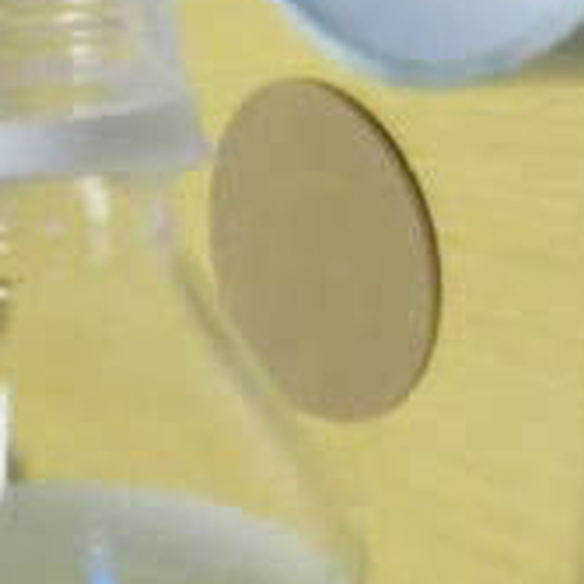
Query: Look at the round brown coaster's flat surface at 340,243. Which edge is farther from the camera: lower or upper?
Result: Lower.
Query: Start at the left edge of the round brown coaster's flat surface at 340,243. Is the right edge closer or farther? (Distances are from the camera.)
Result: Closer.
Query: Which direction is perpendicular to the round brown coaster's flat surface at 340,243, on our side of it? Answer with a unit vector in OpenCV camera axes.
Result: [-0.83, 0.20, -0.53]
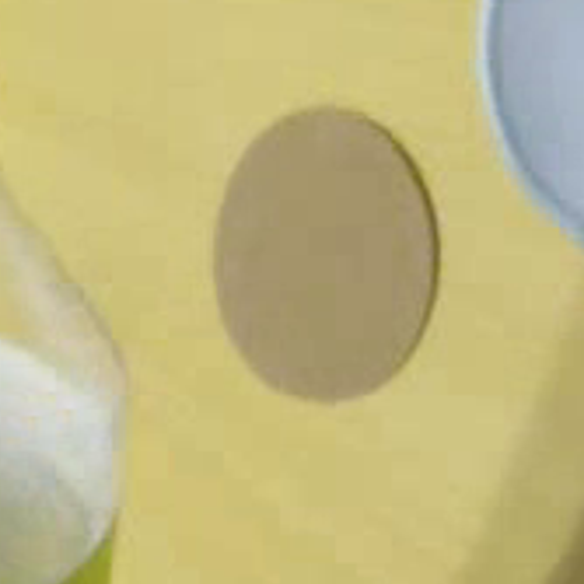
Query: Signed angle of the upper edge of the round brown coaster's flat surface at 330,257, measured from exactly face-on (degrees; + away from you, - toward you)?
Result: 5
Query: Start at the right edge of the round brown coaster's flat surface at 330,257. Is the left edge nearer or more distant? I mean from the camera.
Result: More distant.
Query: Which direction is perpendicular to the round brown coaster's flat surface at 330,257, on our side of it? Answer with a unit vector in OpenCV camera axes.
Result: [-0.78, -0.04, -0.63]
